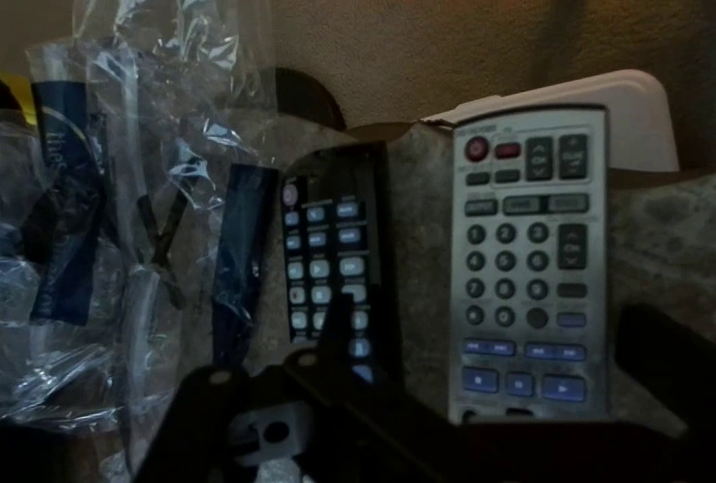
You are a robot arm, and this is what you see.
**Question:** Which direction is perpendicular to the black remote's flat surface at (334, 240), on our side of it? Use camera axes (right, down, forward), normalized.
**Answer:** (-0.47, -0.02, -0.88)

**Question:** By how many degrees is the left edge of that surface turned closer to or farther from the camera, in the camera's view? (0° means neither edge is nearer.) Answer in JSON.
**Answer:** {"direction": "farther", "degrees": 31}

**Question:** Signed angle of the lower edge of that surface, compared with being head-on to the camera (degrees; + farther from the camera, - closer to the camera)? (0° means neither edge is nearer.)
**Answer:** -2

